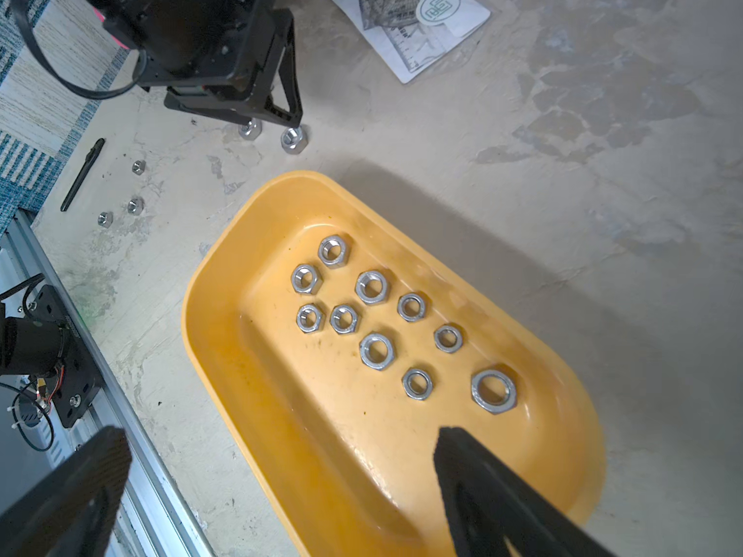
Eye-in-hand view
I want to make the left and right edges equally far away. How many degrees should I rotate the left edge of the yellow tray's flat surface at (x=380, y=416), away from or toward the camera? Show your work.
Normal (right, down, forward): [-0.24, -0.20, -0.95]
Result: Turn it 13 degrees toward the camera
